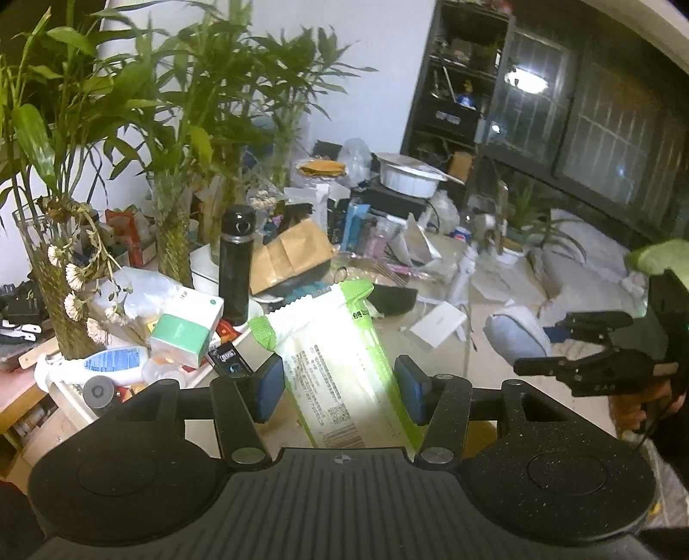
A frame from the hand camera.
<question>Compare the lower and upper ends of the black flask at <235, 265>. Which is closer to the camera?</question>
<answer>upper</answer>
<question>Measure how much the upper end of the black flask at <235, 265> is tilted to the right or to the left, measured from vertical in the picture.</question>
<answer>3 degrees right</answer>
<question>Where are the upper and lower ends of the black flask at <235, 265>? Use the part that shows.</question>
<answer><239, 205> and <233, 325></answer>
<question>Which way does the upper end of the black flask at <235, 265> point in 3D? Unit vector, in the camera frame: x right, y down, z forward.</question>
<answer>x=0.21, y=-0.85, z=-0.48</answer>
